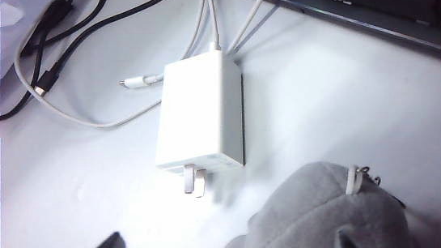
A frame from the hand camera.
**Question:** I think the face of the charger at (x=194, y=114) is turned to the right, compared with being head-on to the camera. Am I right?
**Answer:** No.

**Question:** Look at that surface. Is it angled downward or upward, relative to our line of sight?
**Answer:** Up.

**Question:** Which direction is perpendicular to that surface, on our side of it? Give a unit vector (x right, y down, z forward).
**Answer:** (-0.49, -0.34, -0.80)

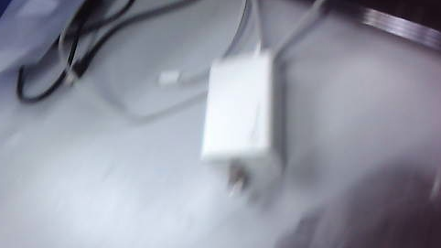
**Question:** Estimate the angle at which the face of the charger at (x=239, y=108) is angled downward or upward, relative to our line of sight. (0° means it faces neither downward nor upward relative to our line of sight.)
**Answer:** 29° up.

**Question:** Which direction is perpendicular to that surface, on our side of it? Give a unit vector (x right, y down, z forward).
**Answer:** (-0.36, -0.43, -0.82)

